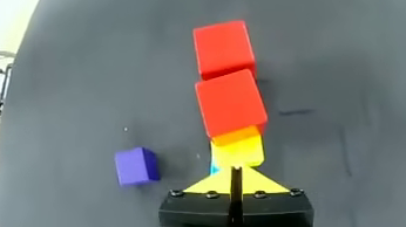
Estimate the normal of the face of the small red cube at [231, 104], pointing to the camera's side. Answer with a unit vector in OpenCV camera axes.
[-0.19, -0.25, -0.95]
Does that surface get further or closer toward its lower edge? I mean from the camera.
Closer.
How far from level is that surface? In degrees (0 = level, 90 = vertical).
2 deg.
